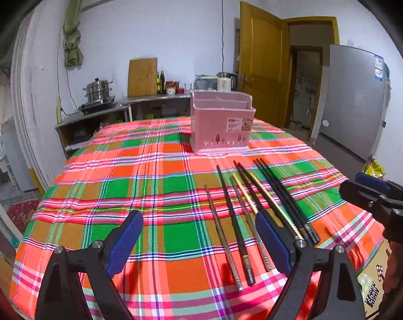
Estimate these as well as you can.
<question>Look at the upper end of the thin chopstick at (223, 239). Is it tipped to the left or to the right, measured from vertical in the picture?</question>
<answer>left</answer>
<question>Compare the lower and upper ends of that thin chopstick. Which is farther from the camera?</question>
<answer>upper</answer>
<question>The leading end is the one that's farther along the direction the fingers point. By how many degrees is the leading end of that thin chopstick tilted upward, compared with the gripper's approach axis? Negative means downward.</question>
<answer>19</answer>
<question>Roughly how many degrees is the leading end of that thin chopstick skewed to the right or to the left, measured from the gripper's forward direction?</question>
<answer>left by 12 deg</answer>
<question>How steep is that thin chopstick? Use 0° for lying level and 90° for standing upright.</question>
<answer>0 deg</answer>
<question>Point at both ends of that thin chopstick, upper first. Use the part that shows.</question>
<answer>(204, 184) and (241, 291)</answer>
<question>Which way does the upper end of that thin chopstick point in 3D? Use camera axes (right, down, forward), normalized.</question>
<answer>x=-0.20, y=-0.51, z=0.84</answer>
